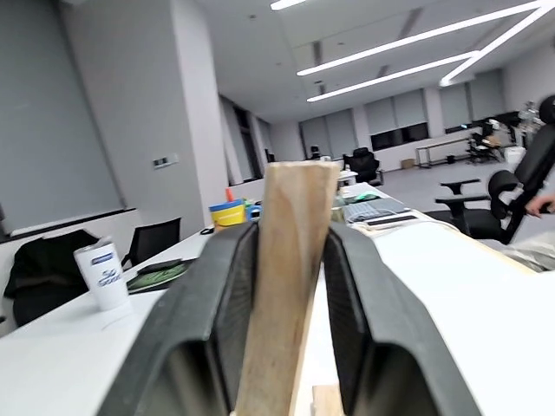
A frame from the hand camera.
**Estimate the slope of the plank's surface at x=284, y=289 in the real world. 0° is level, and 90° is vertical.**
89 degrees.

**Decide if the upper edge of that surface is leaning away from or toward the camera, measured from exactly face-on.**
Toward.

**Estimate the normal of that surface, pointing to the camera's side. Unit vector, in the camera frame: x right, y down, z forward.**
[-0.07, 0.13, -0.99]

